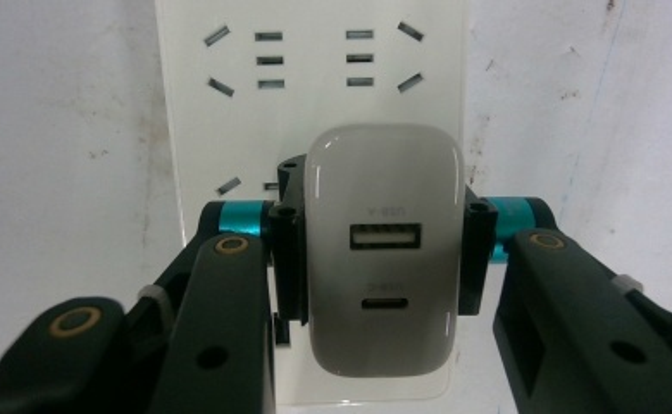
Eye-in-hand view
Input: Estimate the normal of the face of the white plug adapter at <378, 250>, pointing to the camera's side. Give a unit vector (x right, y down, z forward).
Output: (-0.03, 0.18, -0.98)
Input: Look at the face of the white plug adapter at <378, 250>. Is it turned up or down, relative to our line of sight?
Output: Down.
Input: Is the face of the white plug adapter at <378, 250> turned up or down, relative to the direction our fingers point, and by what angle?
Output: 7° up.
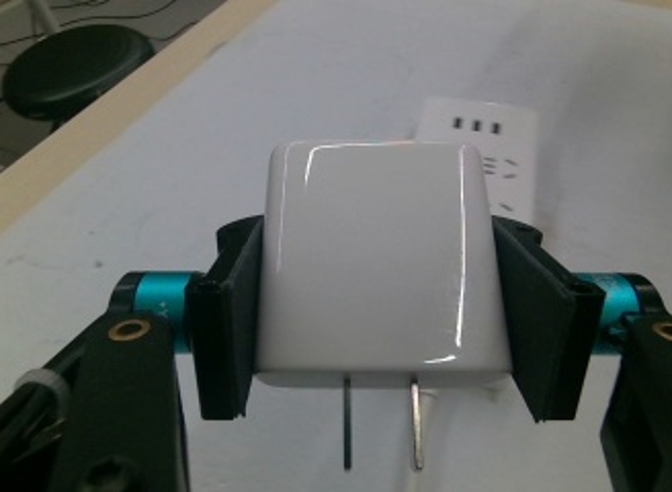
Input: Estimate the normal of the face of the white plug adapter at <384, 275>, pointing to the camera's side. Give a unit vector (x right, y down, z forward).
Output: (-0.03, -0.41, -0.91)
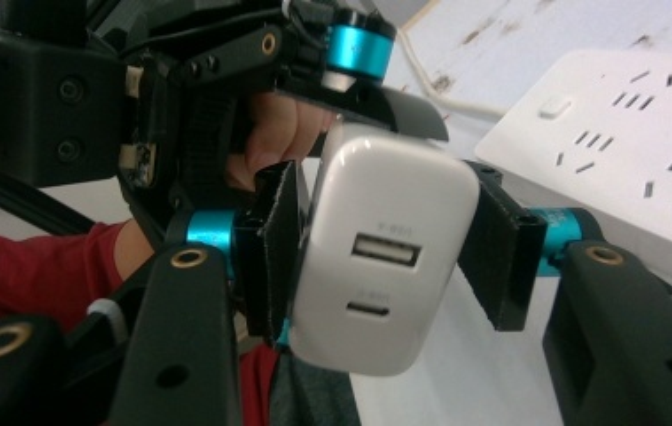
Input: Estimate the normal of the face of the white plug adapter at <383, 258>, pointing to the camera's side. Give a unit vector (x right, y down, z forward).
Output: (0.00, 0.29, -0.96)
